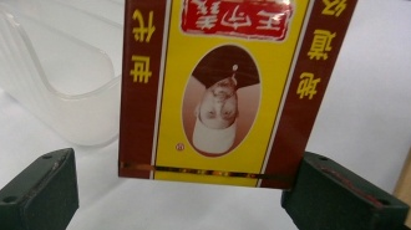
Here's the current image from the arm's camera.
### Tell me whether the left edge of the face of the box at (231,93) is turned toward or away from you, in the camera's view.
toward me

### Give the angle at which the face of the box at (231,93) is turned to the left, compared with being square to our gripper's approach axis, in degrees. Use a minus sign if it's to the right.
0

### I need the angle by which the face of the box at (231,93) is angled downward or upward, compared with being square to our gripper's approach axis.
downward by 5°

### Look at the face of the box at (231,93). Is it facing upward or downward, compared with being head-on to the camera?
downward

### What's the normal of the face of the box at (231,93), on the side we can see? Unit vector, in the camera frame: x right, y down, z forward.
x=0.17, y=0.26, z=-0.95

